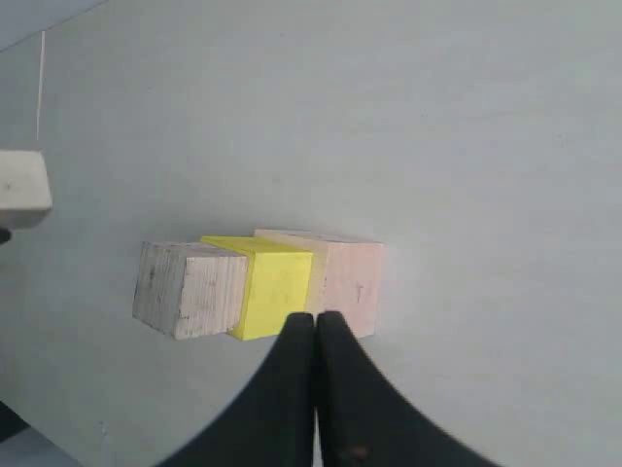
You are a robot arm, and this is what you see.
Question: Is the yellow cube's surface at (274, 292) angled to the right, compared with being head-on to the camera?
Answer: yes

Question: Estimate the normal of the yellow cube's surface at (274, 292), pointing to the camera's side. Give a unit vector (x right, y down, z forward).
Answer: x=0.76, y=0.04, z=-0.65

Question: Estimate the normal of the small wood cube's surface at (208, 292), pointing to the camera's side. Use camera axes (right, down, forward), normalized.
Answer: x=0.75, y=0.06, z=-0.66

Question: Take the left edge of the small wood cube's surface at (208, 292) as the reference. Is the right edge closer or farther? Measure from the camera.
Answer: farther

